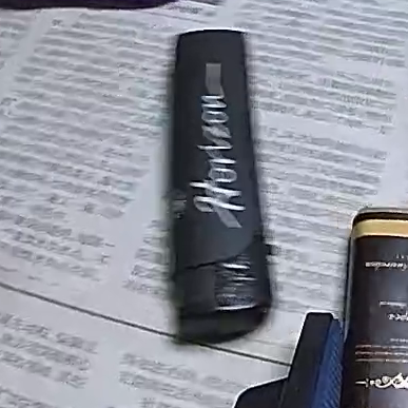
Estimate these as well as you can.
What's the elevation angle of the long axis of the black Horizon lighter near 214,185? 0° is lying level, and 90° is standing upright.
0°.
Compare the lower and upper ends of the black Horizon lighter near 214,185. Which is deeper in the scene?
Upper.
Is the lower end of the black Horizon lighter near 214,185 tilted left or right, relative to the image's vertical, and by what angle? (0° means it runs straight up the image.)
3° right.
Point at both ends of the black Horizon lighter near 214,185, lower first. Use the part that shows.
225,341 and 209,29
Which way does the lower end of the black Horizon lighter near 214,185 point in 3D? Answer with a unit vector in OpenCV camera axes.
[0.04, 0.84, -0.54]
